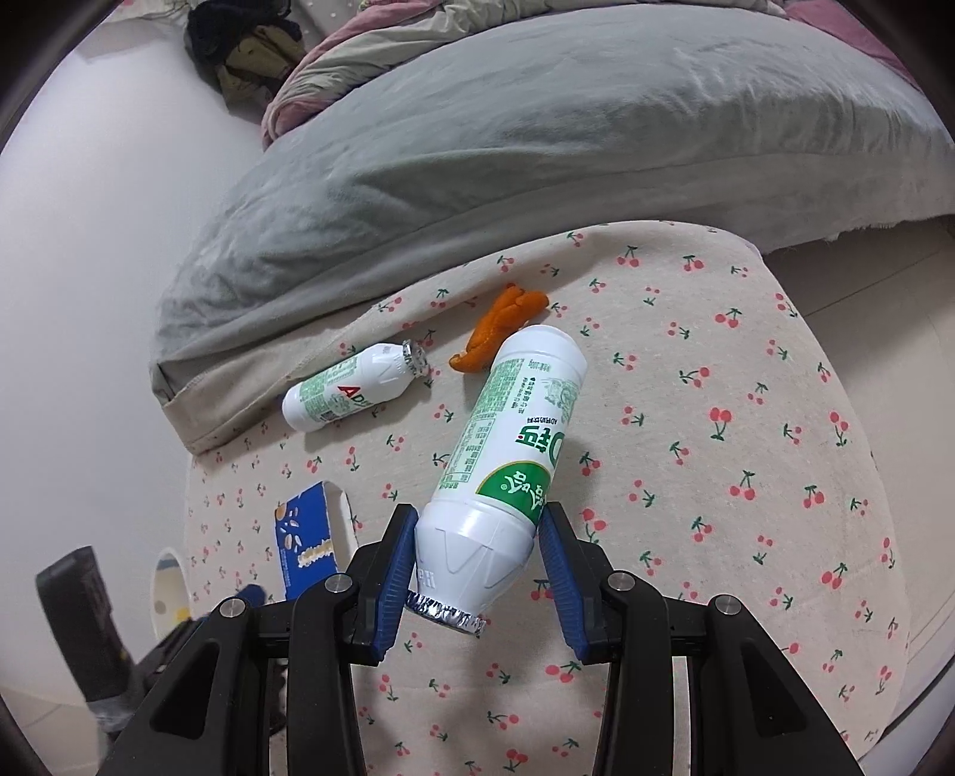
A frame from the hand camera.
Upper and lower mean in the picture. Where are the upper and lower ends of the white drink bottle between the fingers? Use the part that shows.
column 552, row 326 and column 439, row 624
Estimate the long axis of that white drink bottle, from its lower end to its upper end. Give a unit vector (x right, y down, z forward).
(0.35, -0.76, 0.55)
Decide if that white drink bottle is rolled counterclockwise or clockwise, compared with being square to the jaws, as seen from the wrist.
CW
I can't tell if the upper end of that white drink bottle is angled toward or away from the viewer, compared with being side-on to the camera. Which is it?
away
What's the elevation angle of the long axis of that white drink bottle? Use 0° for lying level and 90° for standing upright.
16°
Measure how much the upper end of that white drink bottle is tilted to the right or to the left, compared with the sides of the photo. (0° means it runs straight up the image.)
right by 21°
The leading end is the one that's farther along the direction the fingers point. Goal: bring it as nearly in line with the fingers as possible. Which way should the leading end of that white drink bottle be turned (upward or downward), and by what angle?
turn it down by 44°
